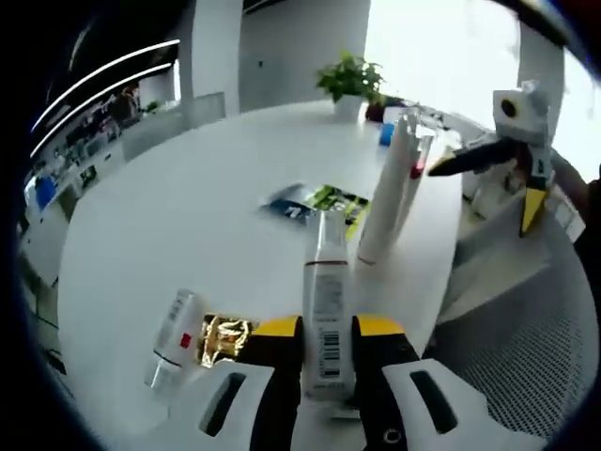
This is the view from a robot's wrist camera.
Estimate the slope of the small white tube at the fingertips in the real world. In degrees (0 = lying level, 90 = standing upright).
15°

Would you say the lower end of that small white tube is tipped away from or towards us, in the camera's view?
Towards us

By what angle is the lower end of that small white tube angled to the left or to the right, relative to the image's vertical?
1° to the right

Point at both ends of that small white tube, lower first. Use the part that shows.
(328,401) and (326,211)

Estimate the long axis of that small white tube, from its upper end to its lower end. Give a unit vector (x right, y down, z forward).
(-0.05, 0.84, -0.54)

